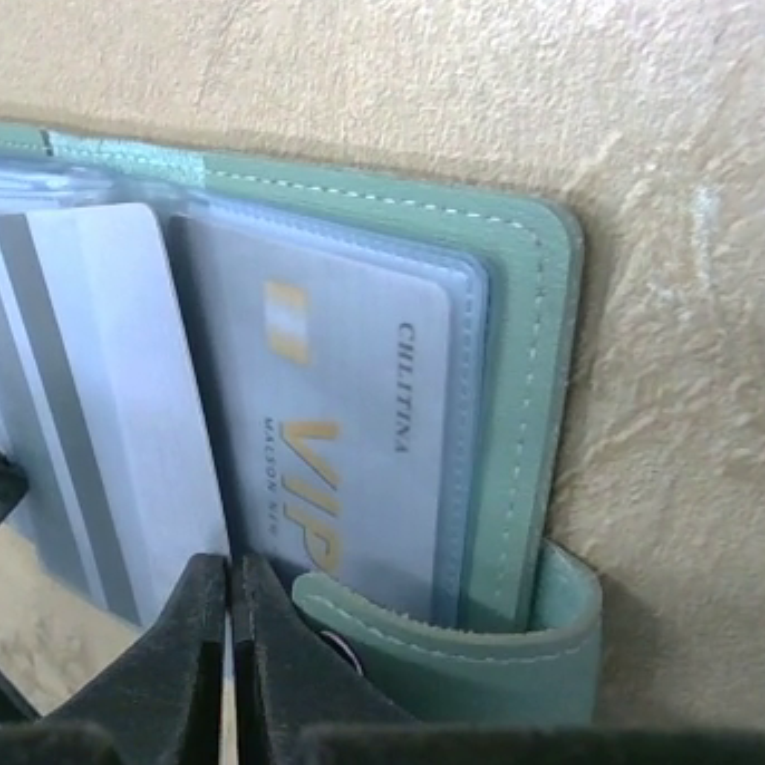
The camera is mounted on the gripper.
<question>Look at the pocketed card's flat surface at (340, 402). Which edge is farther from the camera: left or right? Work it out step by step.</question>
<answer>Normal (right, down, forward): x=-0.66, y=0.30, z=-0.69
Result: Left</answer>
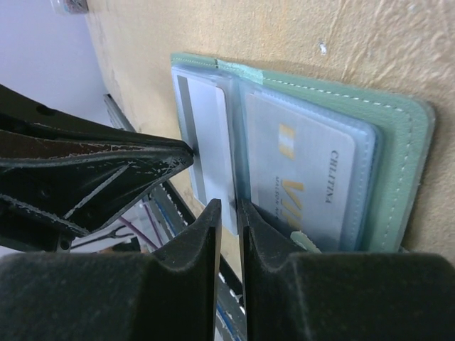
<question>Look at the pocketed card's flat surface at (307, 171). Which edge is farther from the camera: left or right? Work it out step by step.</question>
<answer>Normal (right, down, forward): x=-0.87, y=0.29, z=-0.40
Result: Left</answer>
